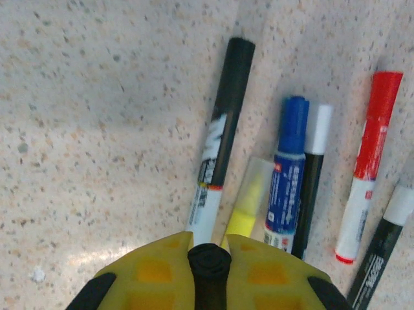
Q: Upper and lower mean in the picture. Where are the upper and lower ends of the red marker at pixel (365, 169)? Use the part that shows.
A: (388, 71) and (342, 262)
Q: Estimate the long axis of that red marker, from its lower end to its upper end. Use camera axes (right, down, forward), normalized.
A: (0.10, -0.97, -0.21)
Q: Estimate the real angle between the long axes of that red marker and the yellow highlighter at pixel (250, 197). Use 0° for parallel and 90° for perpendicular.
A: 13 degrees
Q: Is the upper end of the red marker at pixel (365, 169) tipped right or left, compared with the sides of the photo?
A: right
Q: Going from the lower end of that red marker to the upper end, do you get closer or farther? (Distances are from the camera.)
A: closer
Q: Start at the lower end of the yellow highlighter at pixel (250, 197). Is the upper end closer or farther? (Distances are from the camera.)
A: closer
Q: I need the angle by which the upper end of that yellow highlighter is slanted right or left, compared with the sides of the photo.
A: 21 degrees right
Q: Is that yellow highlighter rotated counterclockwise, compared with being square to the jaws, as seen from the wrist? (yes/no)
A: no
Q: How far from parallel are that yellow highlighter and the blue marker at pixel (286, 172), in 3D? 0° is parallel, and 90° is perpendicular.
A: 15 degrees
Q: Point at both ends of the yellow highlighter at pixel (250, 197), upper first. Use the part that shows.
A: (265, 158) and (235, 238)
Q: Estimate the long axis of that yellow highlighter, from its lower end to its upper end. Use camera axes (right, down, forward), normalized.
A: (0.32, -0.94, -0.13)
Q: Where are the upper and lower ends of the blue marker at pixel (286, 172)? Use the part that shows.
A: (295, 96) and (277, 249)
